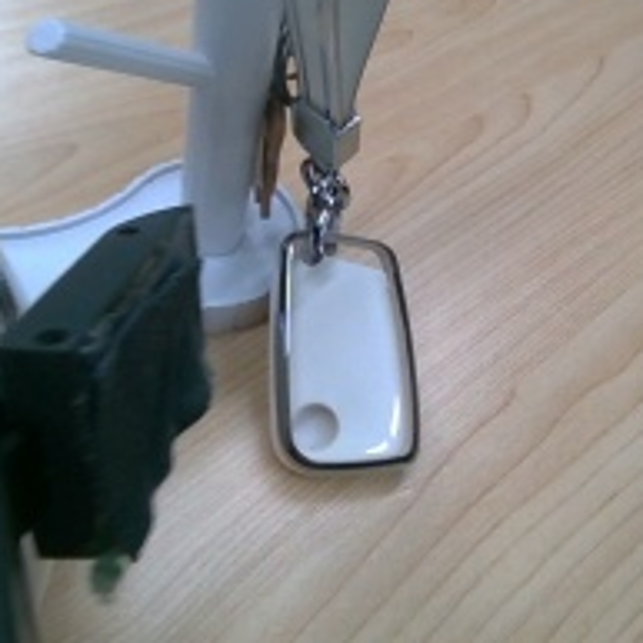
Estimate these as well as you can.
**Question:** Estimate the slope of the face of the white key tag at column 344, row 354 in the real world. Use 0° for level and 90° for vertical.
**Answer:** 8 degrees

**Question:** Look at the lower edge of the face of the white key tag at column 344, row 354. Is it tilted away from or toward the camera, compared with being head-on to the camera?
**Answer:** Toward the camera

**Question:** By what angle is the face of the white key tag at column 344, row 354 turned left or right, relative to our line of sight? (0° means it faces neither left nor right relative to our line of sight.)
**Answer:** Right by 13 degrees

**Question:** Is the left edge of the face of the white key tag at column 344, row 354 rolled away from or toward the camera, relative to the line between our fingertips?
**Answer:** Toward the camera

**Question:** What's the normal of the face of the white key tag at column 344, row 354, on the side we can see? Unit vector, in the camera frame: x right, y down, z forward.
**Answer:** [0.19, -0.39, -0.90]

